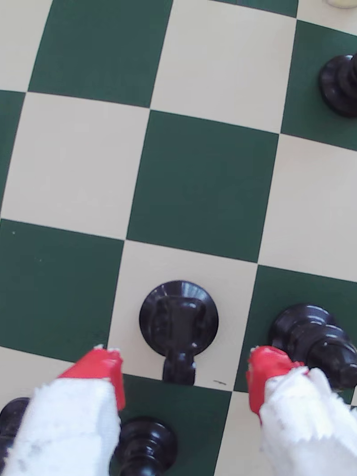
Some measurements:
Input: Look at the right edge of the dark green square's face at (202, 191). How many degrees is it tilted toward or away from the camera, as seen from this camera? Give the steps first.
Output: Normal (right, down, forward): [0.02, 0.01, -1.00]
Result: 3 degrees away
